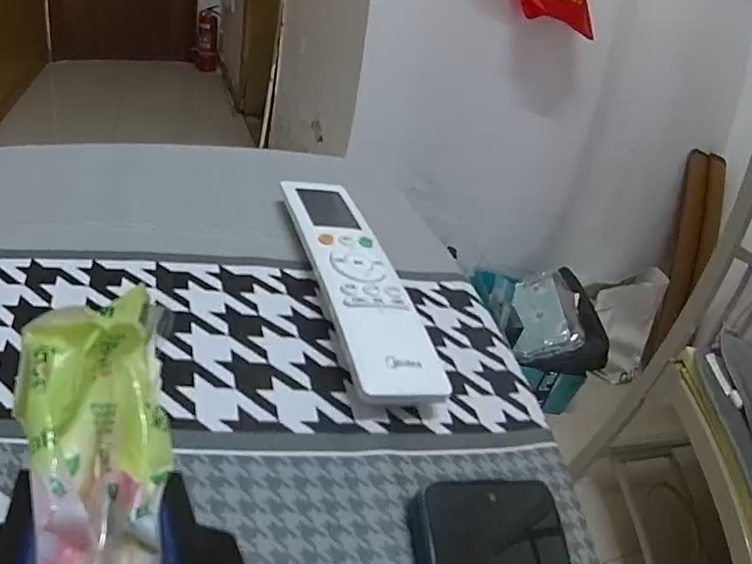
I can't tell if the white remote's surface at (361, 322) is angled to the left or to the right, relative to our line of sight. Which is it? right
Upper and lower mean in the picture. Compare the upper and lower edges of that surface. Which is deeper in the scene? upper
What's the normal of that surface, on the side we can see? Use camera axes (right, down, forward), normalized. [0.27, -0.79, -0.56]
